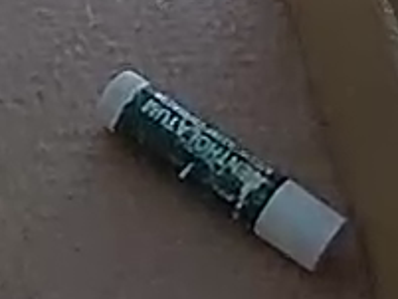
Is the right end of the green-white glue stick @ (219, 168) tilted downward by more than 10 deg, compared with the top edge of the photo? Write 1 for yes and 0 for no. 1
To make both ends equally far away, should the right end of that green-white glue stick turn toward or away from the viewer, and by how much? turn it 14 deg away from the viewer
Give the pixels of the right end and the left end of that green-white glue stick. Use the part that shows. (333, 248) and (103, 88)
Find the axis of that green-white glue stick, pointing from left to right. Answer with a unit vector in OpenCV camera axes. x=0.80, y=0.54, z=-0.26
